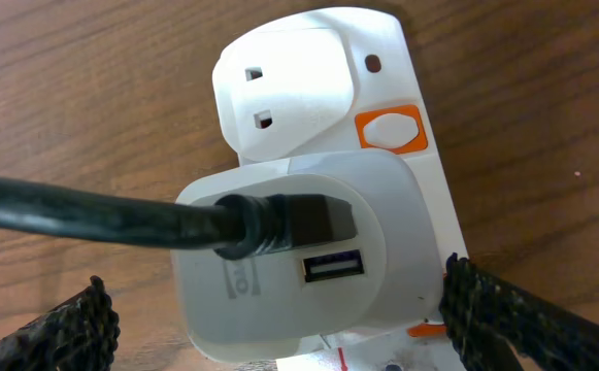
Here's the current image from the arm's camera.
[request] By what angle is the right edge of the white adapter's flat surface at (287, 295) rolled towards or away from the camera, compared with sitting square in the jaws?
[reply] 18° towards
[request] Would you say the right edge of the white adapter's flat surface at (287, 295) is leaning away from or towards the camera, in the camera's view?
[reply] towards
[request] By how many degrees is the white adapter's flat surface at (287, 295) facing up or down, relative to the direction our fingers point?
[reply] 28° up
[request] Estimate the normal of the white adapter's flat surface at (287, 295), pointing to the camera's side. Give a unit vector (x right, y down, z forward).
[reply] [-0.21, -0.05, -0.98]
